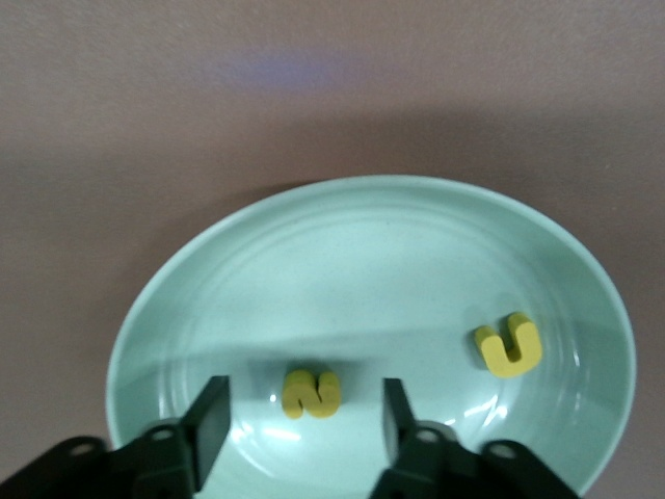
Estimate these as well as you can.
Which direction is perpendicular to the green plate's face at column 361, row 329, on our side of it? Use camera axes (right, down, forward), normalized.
(0.03, 0.37, -0.93)

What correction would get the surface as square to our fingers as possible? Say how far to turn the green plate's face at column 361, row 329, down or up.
turn it up by 15 deg

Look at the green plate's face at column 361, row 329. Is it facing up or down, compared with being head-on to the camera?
down

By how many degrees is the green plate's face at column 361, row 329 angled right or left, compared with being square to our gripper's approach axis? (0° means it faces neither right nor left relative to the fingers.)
right by 1 deg

